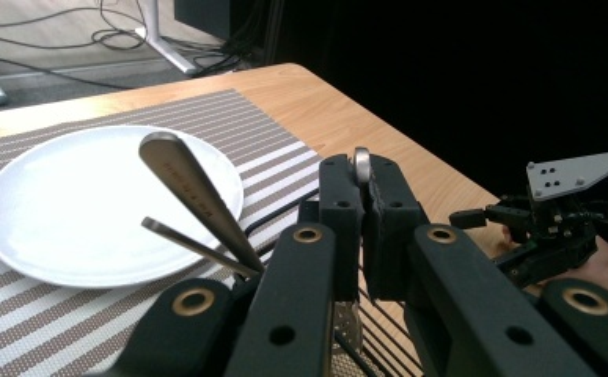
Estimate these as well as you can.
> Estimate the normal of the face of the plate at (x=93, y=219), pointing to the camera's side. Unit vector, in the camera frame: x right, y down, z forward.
x=0.23, y=-0.72, z=-0.66
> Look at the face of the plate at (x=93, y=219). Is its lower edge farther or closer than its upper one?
Closer.
